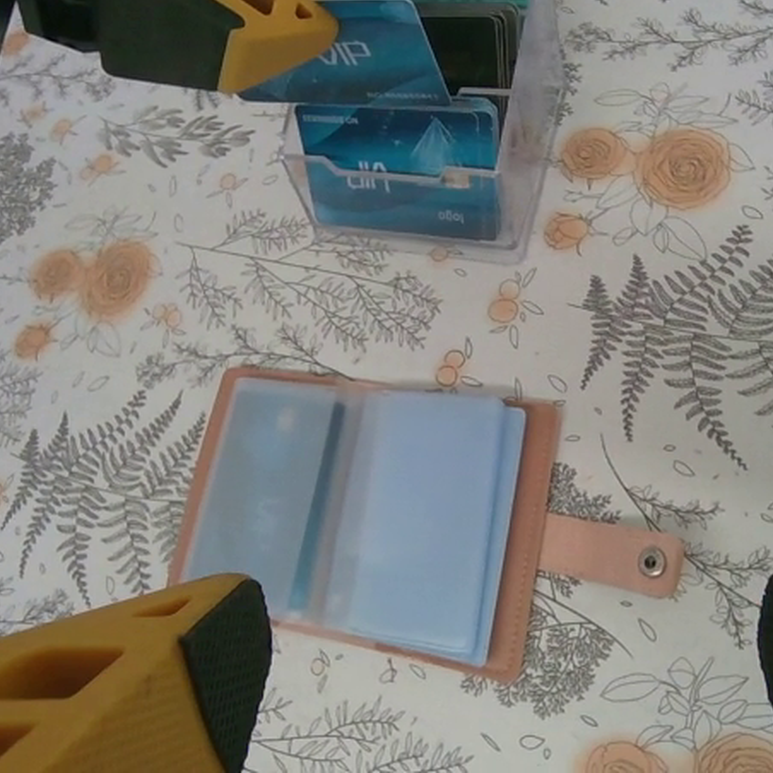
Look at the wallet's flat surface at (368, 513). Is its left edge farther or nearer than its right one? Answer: Farther
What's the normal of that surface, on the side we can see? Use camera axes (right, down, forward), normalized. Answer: [-0.43, -0.24, -0.87]
